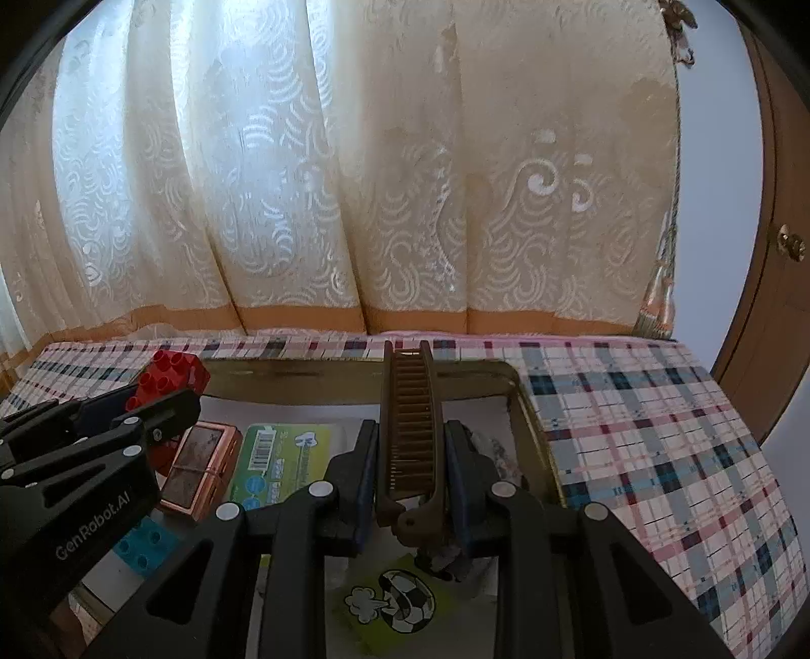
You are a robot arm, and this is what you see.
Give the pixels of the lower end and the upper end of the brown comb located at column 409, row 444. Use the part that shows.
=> column 409, row 546 and column 409, row 341
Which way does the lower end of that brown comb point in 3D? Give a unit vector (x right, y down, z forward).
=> [-0.01, 0.68, -0.73]
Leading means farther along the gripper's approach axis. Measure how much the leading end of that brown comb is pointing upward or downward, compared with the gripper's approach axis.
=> 32 deg up.
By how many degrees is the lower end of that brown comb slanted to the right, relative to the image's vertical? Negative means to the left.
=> 0
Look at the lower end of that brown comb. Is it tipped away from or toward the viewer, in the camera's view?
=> Toward.
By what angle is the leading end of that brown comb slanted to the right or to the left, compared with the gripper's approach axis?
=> 0 deg.
